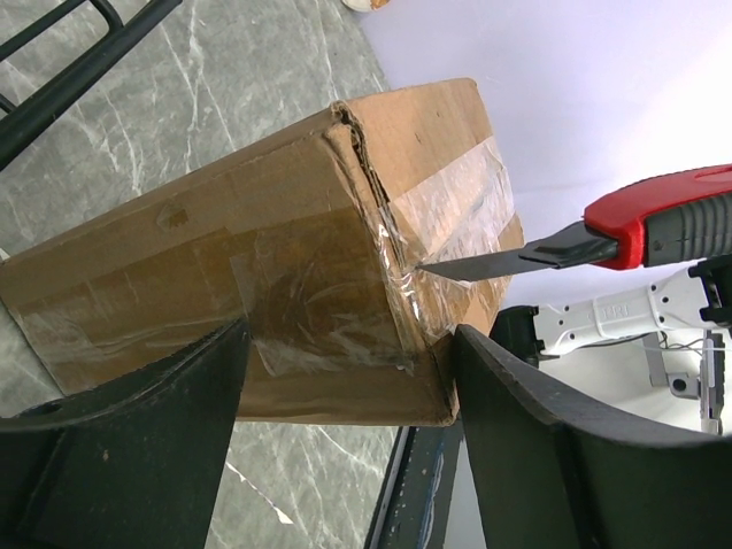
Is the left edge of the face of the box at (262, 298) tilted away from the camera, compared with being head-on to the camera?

yes

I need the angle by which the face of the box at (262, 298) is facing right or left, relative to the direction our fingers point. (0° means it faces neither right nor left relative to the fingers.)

26 degrees left

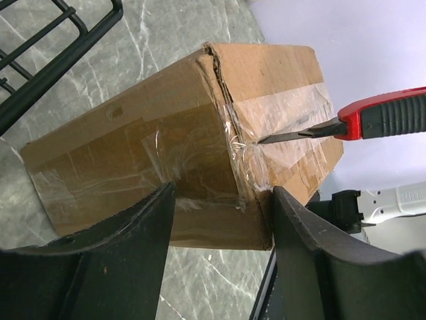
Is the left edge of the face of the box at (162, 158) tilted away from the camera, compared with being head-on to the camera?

yes

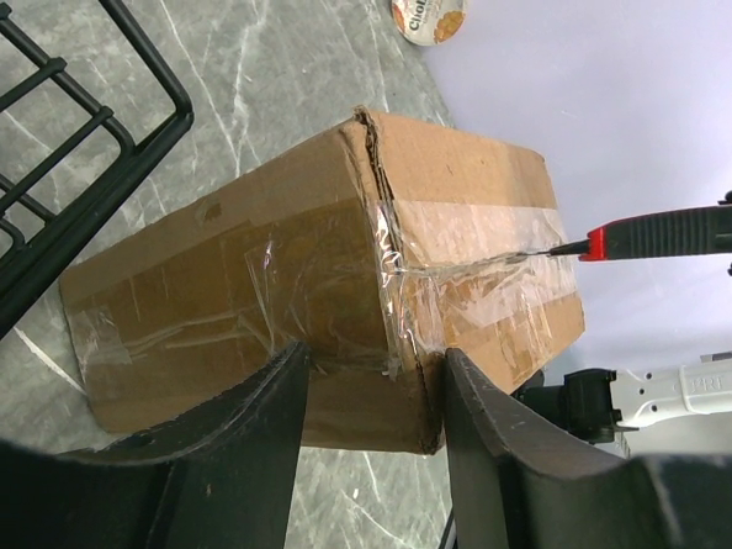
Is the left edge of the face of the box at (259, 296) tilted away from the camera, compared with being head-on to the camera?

yes

